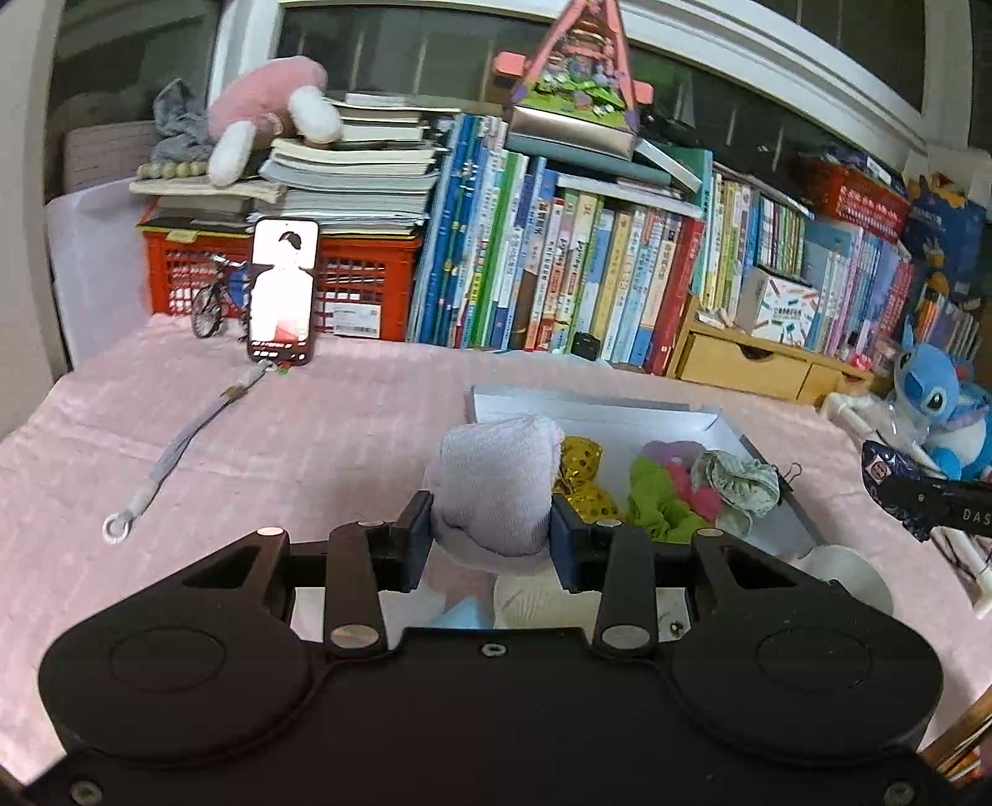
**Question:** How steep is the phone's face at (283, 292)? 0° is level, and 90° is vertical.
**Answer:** 76°.

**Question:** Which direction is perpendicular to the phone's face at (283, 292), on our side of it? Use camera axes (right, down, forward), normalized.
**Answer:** x=0.16, y=0.31, z=-0.94

